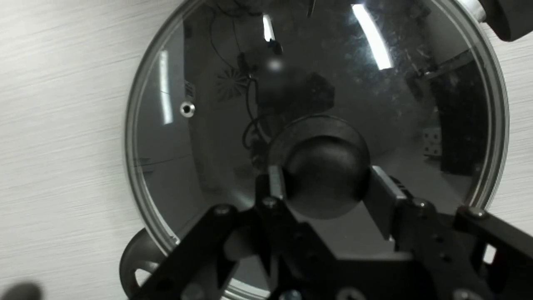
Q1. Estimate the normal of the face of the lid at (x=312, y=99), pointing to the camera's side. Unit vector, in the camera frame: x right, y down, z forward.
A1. (-0.04, 0.25, -0.97)

